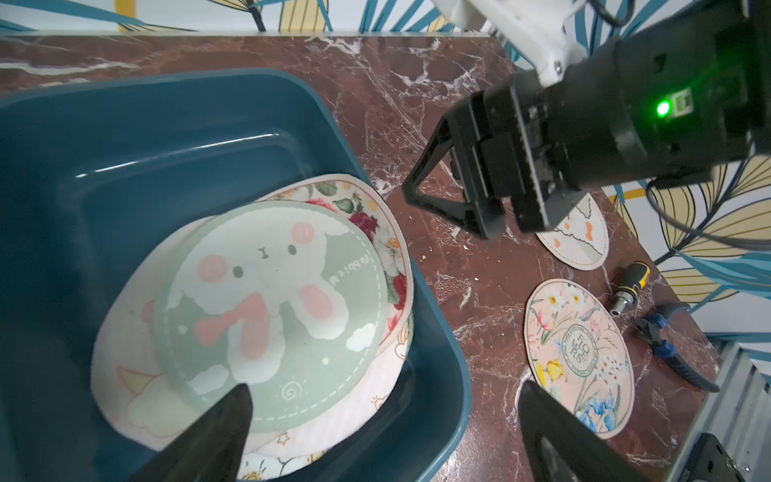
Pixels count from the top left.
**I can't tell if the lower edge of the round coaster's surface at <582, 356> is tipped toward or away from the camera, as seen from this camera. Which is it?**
toward the camera

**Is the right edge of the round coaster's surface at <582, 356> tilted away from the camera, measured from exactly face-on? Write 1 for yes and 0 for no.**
1

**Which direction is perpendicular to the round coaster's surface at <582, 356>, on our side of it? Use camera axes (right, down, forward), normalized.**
[0.32, -0.38, -0.87]

